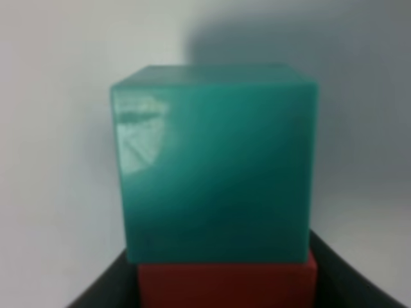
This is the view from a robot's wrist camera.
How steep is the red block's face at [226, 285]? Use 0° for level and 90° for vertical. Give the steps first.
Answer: Normal (right, down, forward): (-0.04, 0.33, -0.94)
Up: (-0.11, 0.32, -0.94)
Result: 4°
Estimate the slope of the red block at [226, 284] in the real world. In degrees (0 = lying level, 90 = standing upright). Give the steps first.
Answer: Ends: right [318, 284]; left [137, 284]
Axis, left to right (right, down, forward): (1.00, -0.02, -0.05)
Up: (-0.11, 0.32, -0.94)
Result: 4°
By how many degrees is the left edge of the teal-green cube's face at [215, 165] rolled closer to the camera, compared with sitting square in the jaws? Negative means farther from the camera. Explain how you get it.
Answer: Normal (right, down, forward): (-0.05, 0.33, -0.94)
Line between the fingertips: (1.00, -0.01, 0.00)
Result: -3
